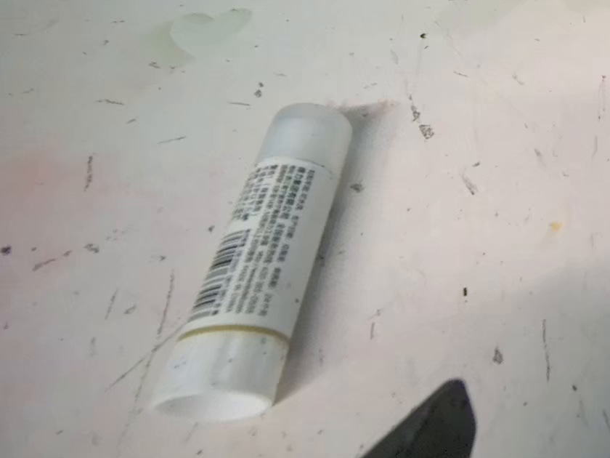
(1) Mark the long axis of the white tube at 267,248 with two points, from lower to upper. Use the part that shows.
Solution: 206,421 and 318,105
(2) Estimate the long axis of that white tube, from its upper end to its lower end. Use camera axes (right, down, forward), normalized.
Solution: (-0.18, 0.86, -0.48)
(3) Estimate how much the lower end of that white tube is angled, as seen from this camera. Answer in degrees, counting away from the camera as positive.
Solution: -28
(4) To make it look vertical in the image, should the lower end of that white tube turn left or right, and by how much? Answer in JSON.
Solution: {"turn": "right", "degrees": 19}
